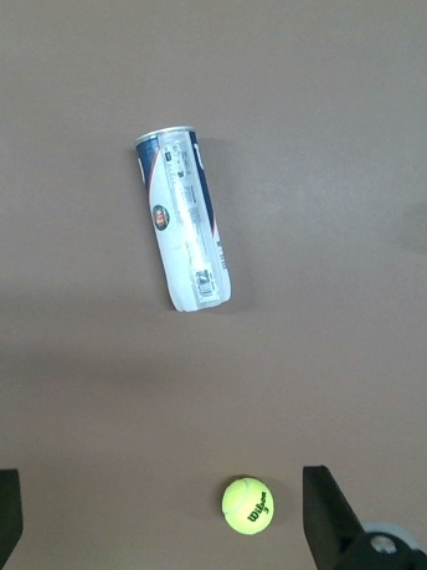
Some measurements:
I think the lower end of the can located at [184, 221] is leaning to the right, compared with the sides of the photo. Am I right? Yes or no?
yes
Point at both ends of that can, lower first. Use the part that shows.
[205, 308] and [162, 129]
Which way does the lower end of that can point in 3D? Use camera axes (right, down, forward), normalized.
(0.23, 0.97, 0.10)
